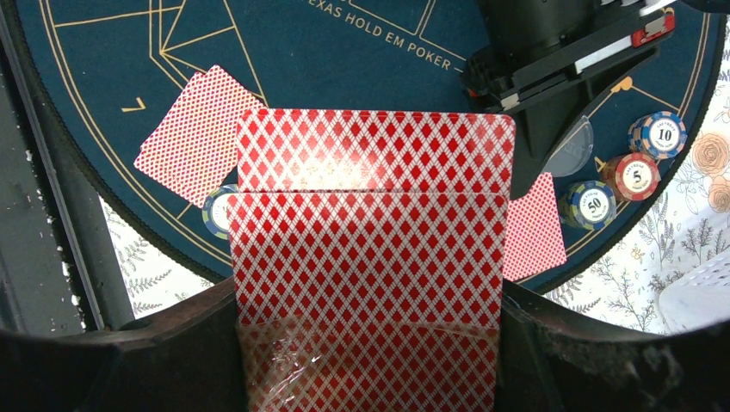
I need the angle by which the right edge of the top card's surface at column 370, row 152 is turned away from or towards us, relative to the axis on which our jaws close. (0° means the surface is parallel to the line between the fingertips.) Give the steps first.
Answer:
Normal (right, down, forward): (-0.07, 0.07, -0.99)
Line between the fingertips: (1.00, -0.01, -0.02)
Result: 3 degrees towards
